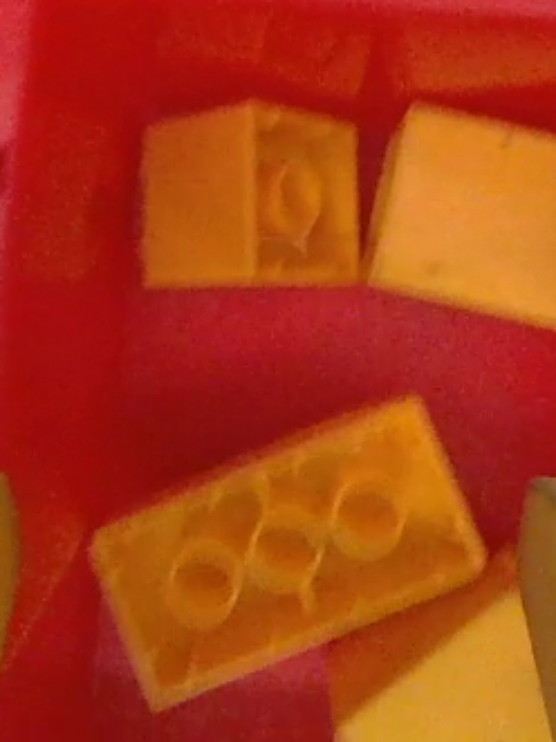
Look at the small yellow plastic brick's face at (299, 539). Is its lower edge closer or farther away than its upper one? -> Farther away.
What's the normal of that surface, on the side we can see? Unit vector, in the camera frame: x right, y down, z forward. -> [0.03, 0.08, -1.00]
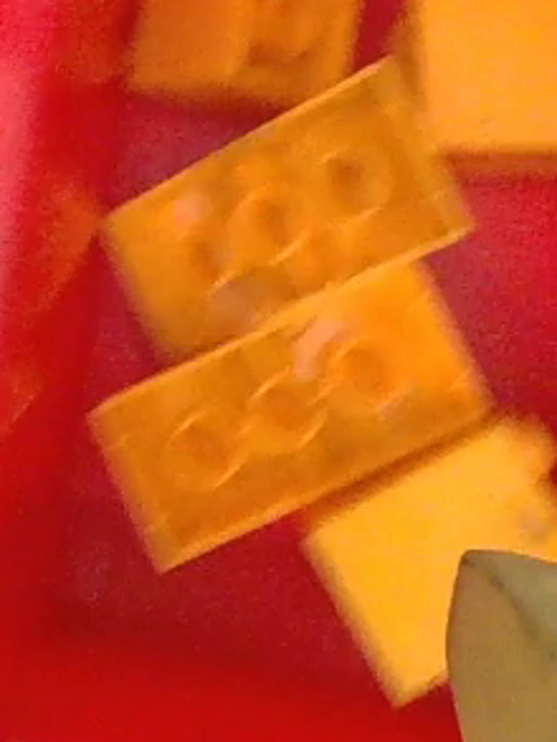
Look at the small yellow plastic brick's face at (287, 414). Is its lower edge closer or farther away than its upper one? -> Farther away.
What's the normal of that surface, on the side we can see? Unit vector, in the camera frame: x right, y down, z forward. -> [0.05, 0.10, -0.99]
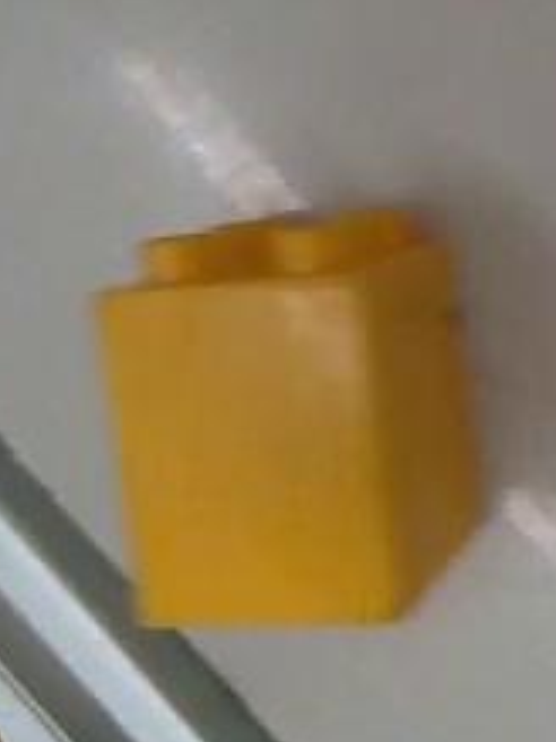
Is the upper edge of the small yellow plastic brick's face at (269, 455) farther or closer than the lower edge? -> Closer.
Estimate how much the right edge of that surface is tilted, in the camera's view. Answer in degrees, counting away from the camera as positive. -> -22
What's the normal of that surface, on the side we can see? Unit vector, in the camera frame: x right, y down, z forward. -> [-0.37, 0.19, -0.91]
